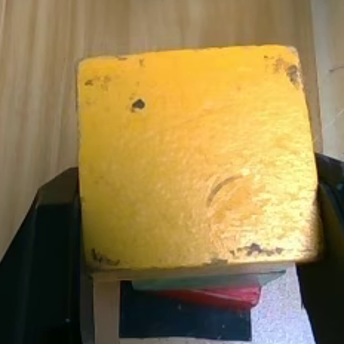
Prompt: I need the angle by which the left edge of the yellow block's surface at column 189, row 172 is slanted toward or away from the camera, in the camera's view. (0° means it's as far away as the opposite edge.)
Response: toward by 2°

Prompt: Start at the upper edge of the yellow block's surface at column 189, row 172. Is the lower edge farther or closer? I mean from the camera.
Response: closer

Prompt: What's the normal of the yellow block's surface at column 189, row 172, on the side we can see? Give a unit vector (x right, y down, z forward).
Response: [0.00, -0.24, -0.97]

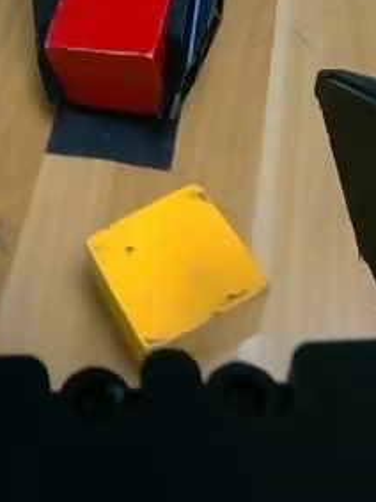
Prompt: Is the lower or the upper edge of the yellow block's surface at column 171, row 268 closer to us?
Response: lower

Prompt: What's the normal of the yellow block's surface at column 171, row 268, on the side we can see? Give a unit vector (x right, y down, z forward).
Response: [0.03, -0.40, -0.92]

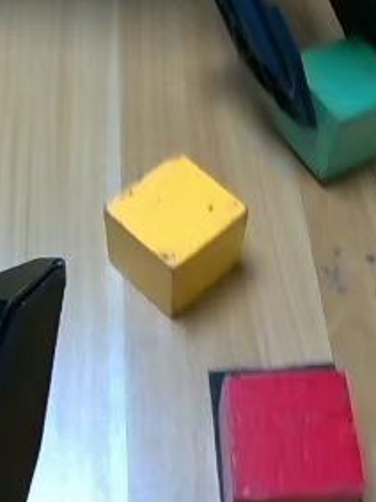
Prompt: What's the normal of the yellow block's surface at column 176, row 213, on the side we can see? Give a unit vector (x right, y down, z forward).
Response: [0.04, -0.53, -0.84]

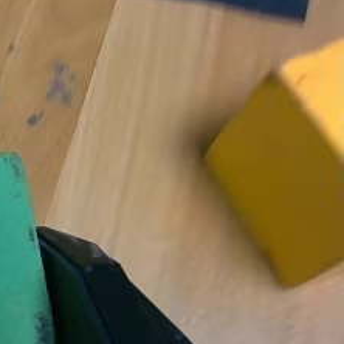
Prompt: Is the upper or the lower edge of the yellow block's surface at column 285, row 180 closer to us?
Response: upper

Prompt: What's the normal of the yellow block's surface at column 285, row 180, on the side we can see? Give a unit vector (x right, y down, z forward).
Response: [-0.83, 0.31, -0.46]

